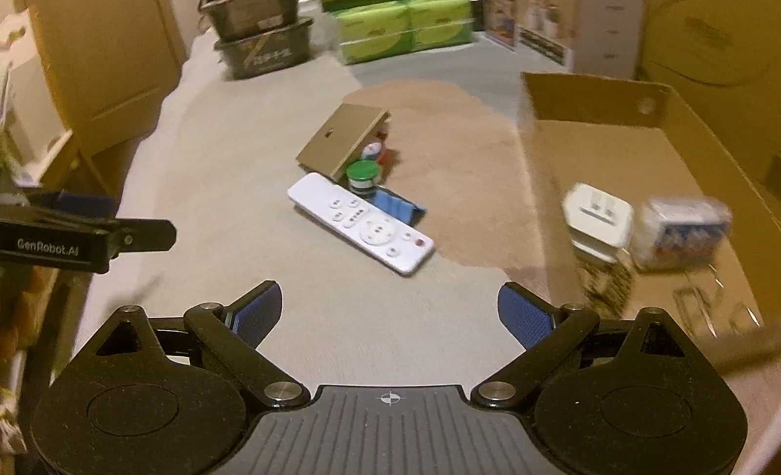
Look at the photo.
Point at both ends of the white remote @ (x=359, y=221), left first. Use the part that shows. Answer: (x=295, y=179) and (x=424, y=263)
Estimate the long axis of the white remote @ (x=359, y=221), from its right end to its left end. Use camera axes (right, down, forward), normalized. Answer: x=-0.76, y=-0.49, z=0.43
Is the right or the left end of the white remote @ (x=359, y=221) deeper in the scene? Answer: the left end
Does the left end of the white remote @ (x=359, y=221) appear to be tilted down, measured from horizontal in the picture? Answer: no
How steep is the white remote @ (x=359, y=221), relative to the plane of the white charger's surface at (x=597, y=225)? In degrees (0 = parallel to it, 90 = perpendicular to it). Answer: 1°
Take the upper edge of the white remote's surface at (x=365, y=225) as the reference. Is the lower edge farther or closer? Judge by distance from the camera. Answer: closer
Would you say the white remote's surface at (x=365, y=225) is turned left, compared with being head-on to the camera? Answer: yes
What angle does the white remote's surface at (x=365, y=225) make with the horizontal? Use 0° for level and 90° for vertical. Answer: 7°
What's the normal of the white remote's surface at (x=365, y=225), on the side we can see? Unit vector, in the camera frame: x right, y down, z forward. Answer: x=-0.10, y=-0.58, z=-0.81
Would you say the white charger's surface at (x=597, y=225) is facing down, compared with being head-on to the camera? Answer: no
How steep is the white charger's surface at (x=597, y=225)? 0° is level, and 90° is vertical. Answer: 7°
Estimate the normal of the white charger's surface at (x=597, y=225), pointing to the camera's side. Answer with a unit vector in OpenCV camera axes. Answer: x=-0.13, y=-0.57, z=-0.81
